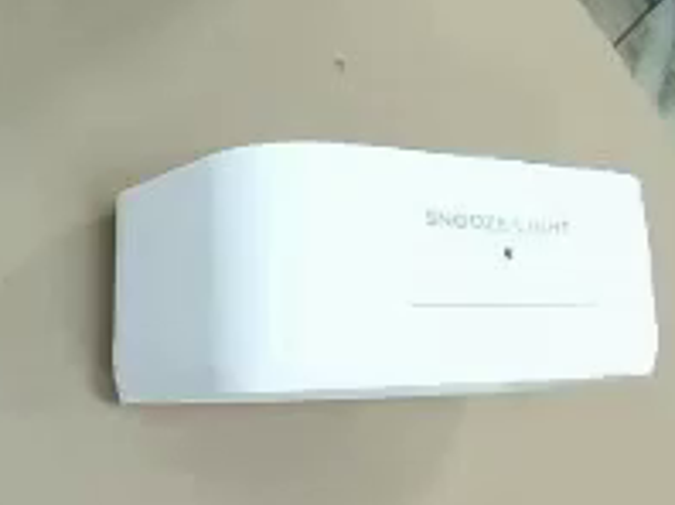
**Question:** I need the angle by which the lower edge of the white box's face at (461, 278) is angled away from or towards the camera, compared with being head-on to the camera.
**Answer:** 8° towards

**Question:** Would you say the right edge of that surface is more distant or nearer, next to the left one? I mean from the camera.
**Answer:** more distant

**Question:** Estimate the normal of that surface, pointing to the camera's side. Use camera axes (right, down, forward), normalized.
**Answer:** [0.63, -0.12, -0.77]

